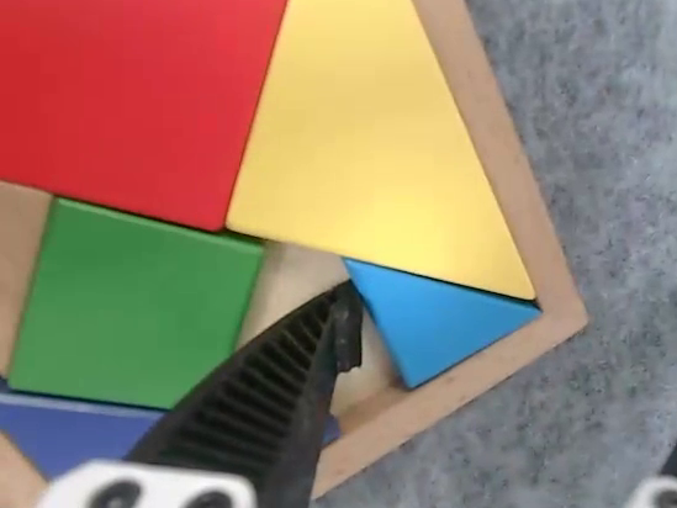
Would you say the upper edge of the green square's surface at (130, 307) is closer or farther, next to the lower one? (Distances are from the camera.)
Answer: Closer.
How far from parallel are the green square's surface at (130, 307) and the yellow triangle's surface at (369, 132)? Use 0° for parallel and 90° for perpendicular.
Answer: 1°.
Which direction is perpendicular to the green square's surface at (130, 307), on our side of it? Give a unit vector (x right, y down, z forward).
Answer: (0.14, 0.27, -0.95)
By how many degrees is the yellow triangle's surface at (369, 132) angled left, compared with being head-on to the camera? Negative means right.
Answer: -10
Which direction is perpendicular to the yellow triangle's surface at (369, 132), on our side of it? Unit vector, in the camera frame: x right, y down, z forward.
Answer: (0.13, 0.29, -0.95)
